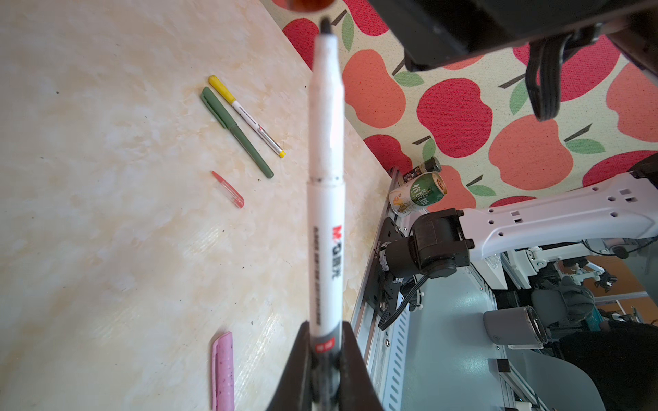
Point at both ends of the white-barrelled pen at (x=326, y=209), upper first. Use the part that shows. (x=326, y=18) and (x=325, y=409)
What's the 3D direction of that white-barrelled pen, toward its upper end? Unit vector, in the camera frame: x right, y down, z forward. x=0.01, y=-0.95, z=-0.31
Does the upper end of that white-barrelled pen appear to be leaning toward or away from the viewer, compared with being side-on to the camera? Toward the viewer
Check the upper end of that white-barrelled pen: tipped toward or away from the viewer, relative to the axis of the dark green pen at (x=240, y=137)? Toward the viewer
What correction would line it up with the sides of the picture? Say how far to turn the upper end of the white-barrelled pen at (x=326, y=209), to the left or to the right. 0°
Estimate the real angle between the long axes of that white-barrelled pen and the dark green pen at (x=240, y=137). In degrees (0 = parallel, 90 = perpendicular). 39°
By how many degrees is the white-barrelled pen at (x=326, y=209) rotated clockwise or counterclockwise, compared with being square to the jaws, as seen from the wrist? 0°
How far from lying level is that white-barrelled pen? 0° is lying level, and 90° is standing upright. 35°
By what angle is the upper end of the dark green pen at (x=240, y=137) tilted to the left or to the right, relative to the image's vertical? 39° to the left
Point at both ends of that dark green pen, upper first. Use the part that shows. (x=201, y=90) and (x=272, y=176)
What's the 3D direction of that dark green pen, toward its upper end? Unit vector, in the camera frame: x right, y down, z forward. x=-0.63, y=-0.75, z=-0.22
